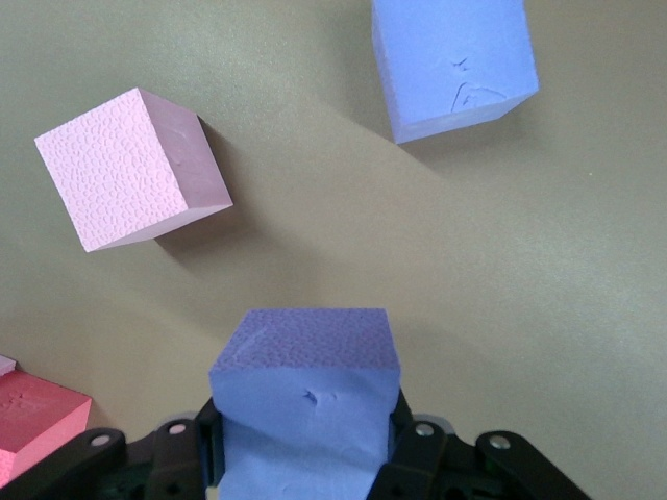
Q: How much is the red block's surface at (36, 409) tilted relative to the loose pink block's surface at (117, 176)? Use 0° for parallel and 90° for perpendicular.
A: 87°
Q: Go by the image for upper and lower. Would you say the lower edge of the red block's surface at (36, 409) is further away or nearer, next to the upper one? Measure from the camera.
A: nearer
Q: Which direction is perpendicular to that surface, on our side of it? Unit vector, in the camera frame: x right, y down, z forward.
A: x=0.31, y=-0.93, z=-0.20
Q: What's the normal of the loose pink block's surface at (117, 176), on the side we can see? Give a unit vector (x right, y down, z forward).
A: x=-0.11, y=0.13, z=-0.99
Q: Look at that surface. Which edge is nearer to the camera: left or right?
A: right
